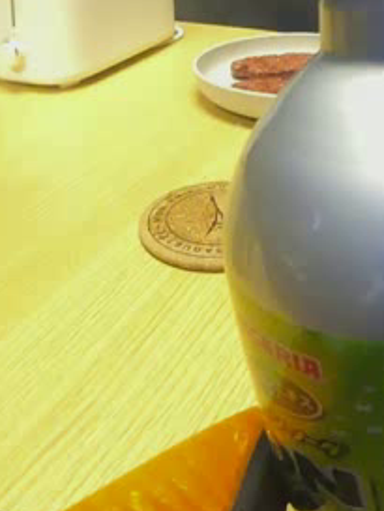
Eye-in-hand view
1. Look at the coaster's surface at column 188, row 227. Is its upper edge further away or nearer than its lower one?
further away
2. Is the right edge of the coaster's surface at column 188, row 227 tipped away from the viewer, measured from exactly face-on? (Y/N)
N
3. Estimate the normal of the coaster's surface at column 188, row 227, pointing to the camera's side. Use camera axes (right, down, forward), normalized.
[-0.15, -0.77, -0.62]
